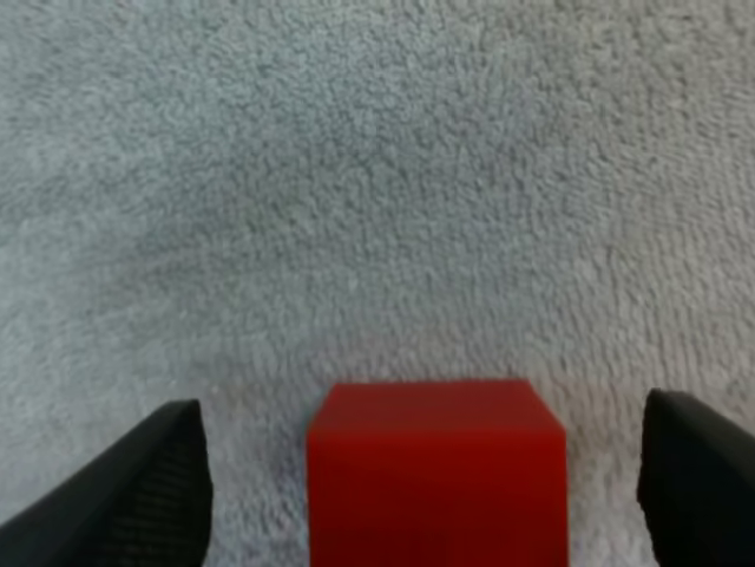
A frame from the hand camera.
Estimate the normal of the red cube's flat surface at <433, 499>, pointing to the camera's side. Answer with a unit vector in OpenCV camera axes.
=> [0.00, 0.04, -1.00]
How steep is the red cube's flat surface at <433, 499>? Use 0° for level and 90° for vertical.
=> 2°
